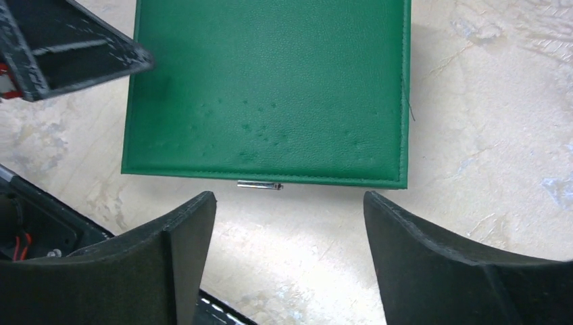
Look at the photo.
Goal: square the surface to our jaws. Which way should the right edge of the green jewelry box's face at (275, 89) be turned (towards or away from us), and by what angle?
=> Turn it 11° away from us.
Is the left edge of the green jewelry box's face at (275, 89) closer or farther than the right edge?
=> Farther.
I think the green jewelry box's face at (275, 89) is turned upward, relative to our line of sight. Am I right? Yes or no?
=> Yes.
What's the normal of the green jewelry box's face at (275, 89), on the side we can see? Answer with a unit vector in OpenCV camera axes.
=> [-0.21, -0.10, -0.97]
